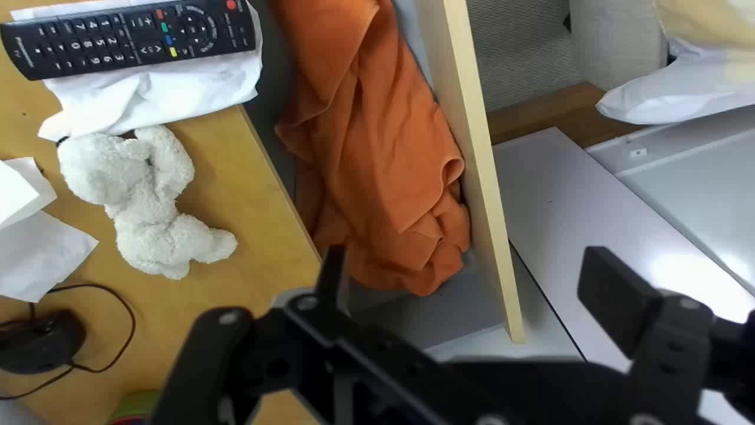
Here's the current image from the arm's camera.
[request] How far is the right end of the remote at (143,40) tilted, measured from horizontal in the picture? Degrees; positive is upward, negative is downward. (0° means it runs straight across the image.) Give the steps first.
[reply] Ends: right (254,31); left (6,51)
Result: 5
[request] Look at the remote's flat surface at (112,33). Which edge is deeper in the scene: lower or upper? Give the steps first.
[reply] Normal (right, down, forward): (0.15, 0.53, -0.84)
Result: Lower.
